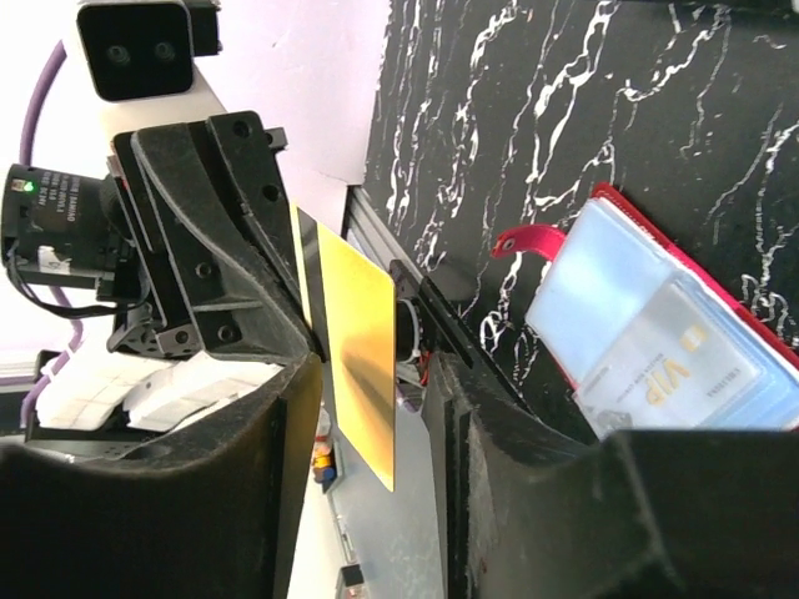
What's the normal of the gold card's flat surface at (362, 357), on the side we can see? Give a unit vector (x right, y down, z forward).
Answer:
x=-0.80, y=0.33, z=-0.51
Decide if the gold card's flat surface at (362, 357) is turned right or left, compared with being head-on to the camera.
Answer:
left
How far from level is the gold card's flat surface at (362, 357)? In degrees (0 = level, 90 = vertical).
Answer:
21 deg
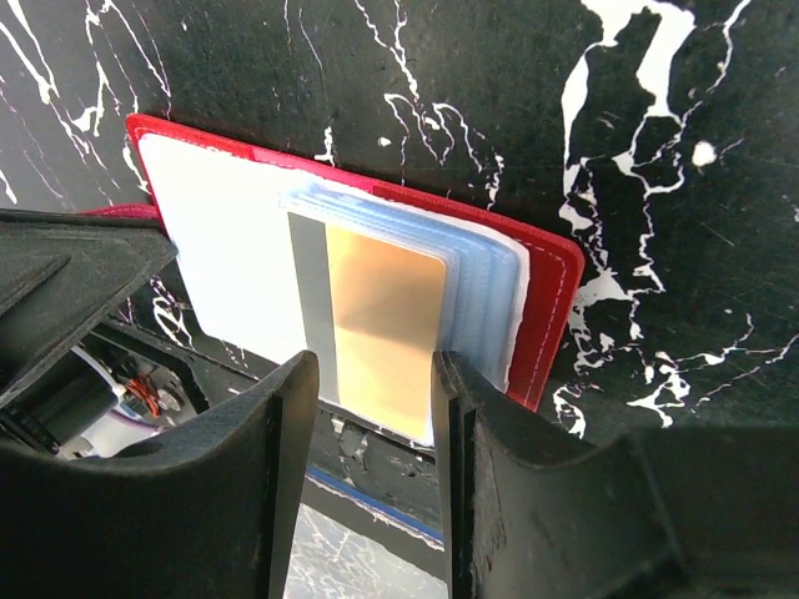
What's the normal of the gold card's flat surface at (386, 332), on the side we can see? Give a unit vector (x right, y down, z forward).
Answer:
x=-0.49, y=0.57, z=-0.66
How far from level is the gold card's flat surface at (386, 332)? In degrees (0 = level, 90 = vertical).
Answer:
1 deg
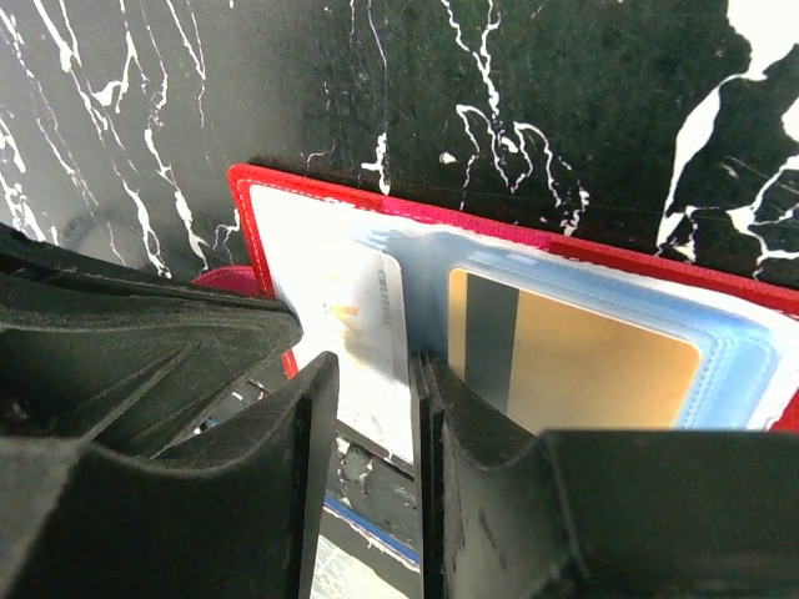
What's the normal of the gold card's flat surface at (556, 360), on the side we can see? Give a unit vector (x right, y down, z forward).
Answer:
x=-0.58, y=0.48, z=-0.66
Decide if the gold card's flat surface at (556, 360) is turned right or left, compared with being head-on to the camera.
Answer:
left
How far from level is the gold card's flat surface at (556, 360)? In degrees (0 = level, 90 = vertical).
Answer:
4 deg
